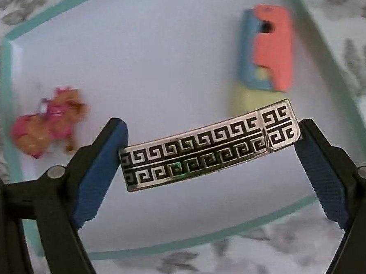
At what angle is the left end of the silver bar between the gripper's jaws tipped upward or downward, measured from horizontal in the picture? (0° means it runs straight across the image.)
18 degrees downward.
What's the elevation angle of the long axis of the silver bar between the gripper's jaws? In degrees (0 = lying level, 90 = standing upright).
5 degrees.
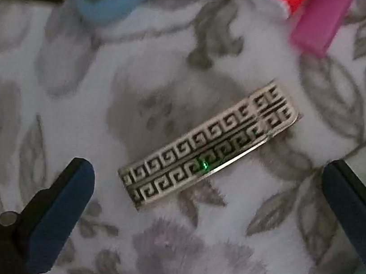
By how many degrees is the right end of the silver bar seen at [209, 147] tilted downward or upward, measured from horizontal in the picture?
30 degrees upward.
